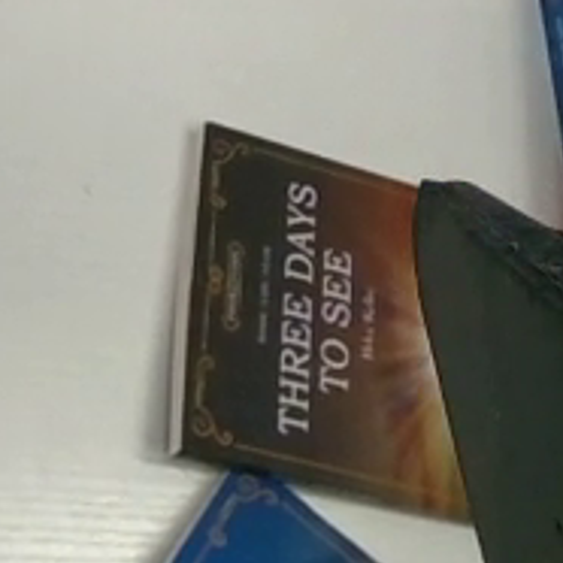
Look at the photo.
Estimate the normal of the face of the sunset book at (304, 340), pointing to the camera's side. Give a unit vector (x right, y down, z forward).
x=0.51, y=-0.31, z=-0.80

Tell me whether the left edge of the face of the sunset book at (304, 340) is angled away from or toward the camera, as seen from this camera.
Toward the camera

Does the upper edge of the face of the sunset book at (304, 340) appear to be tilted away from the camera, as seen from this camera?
Yes

